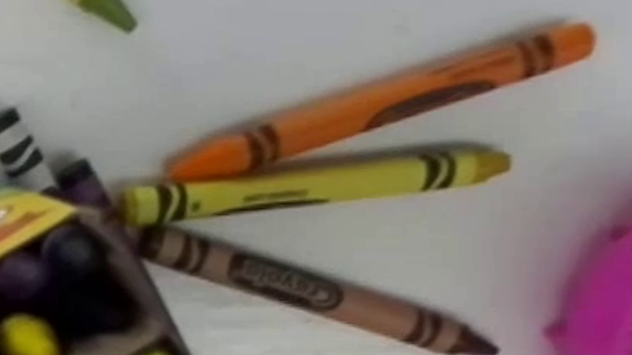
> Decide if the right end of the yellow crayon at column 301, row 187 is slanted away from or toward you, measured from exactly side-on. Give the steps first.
Ends: right column 510, row 161; left column 118, row 210
Axis, left to right (right, down, forward): x=0.91, y=-0.07, z=0.42
Result: away from me
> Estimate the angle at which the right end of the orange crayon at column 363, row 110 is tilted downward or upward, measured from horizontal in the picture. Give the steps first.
Ends: right column 595, row 34; left column 169, row 174
Result: 18° upward
